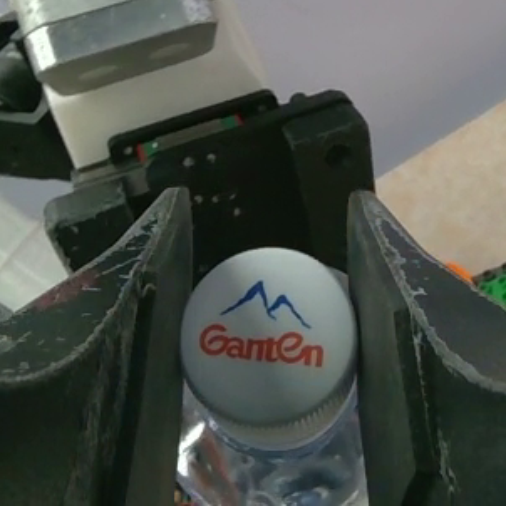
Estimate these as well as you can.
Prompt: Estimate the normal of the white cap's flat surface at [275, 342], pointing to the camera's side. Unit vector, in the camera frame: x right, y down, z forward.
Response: (-0.13, -0.27, -0.95)

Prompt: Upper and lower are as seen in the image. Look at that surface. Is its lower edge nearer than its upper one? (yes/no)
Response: Yes.

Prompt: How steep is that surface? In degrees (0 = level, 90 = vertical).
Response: 43 degrees.

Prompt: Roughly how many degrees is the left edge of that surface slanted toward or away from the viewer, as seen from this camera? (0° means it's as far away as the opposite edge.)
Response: Away by 6 degrees.

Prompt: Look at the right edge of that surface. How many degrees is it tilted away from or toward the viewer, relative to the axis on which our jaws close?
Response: Toward by 5 degrees.

